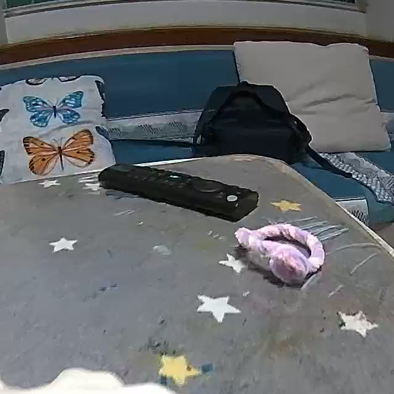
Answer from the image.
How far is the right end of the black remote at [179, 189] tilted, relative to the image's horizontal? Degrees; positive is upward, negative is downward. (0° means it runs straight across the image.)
-14
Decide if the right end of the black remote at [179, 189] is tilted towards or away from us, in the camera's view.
Towards us
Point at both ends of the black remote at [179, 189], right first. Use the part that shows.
[256, 209] and [100, 171]
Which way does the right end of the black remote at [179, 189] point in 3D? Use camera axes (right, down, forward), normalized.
(0.82, 0.20, -0.53)
